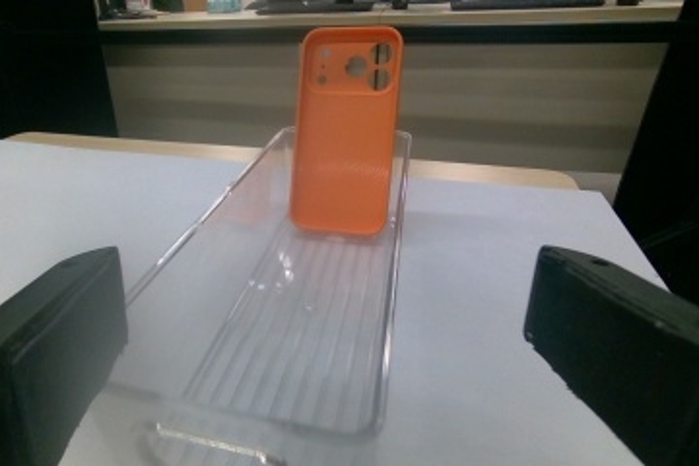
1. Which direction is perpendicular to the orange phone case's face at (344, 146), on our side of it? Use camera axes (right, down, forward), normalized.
(-0.12, 0.02, -0.99)
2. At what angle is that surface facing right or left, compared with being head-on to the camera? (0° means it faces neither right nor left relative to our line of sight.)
Left by 8°.
